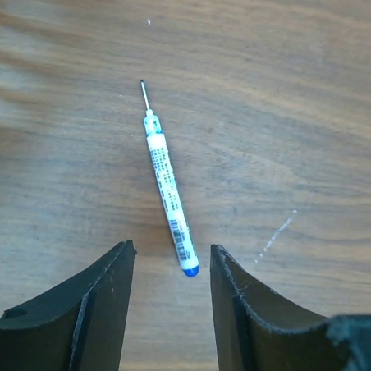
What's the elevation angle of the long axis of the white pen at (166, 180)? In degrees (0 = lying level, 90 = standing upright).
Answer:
3 degrees
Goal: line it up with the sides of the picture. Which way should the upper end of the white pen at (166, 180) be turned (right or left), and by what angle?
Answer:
Turn it right by 15 degrees
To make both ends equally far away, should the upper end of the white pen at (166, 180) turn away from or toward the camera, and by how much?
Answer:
0 degrees
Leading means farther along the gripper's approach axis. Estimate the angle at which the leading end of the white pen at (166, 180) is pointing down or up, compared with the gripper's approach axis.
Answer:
Up by 46 degrees
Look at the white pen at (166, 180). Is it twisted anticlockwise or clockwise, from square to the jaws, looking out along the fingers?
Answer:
Anticlockwise
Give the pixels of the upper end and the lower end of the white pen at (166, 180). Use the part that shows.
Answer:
(140, 80) and (191, 276)
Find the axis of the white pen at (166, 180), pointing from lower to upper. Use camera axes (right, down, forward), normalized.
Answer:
x=-0.25, y=-0.97, z=-0.02
